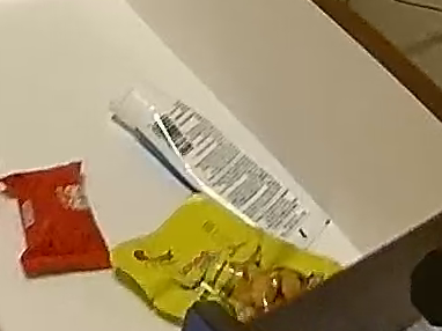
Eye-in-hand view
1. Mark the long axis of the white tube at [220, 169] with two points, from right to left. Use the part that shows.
[321, 244] and [118, 94]
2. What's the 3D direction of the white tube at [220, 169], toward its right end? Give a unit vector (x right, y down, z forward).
(0.80, 0.59, -0.09)
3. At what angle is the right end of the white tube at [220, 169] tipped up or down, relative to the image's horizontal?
down by 36 degrees
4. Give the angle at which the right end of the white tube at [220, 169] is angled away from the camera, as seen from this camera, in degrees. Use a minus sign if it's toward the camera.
-5
